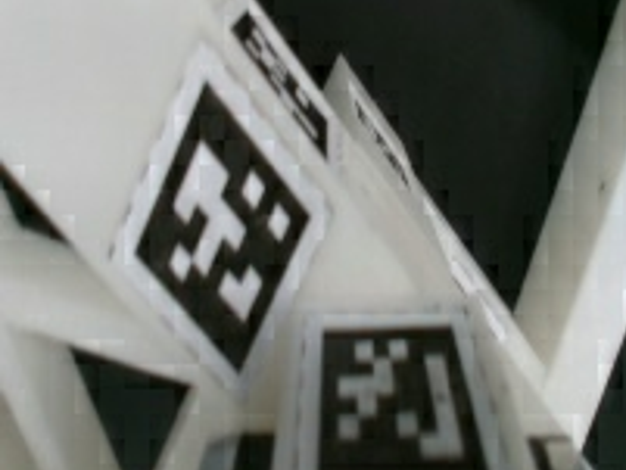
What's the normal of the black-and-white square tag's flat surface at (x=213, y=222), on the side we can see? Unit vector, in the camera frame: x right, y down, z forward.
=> (-0.05, 0.31, -0.95)
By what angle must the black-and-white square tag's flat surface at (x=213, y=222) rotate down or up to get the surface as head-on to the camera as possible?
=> turn it 18° up
